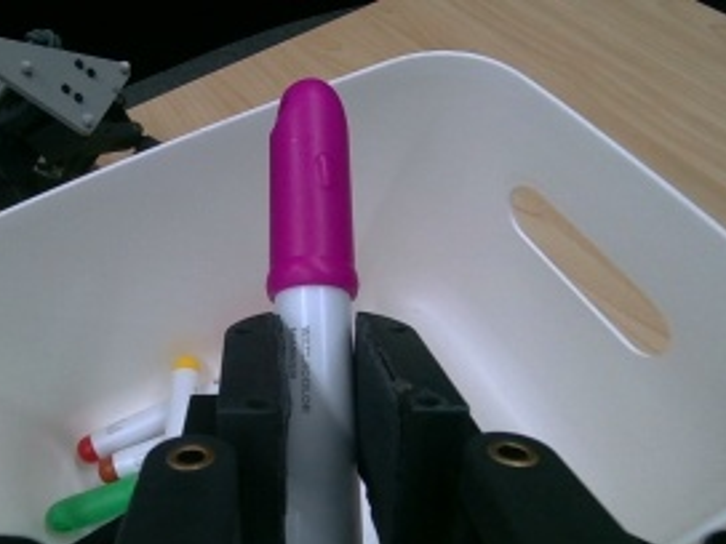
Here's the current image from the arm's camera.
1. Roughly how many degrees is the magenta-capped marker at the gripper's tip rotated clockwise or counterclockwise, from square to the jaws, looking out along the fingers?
1 degree counterclockwise
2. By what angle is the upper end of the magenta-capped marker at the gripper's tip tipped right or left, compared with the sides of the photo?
2 degrees left
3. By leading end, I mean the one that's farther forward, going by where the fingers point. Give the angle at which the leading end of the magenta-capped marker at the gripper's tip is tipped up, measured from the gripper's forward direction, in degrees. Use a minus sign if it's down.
55
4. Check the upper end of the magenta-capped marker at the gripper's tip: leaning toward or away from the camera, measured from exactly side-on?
Away
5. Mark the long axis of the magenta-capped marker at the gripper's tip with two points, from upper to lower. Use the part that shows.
(305, 78) and (314, 298)
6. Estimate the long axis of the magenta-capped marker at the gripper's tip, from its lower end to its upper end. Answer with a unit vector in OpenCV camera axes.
x=-0.07, y=-0.93, z=0.37
